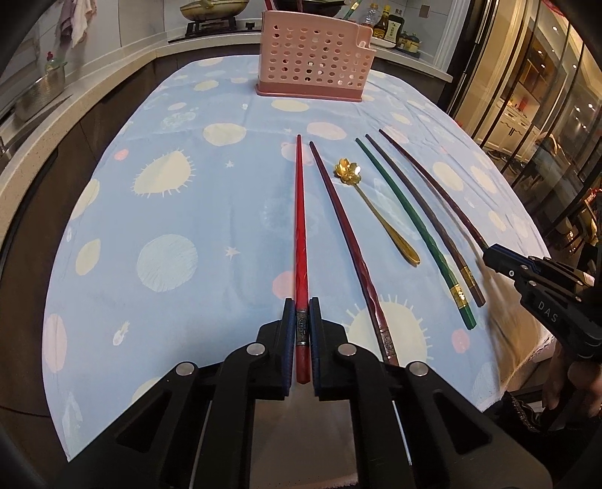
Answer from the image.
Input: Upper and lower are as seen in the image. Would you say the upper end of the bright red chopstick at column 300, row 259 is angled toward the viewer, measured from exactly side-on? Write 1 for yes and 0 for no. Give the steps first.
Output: Ends: upper column 298, row 134; lower column 303, row 383
Axis, lower to upper (right, down, forward): [-0.02, -0.78, 0.63]
Result: 0
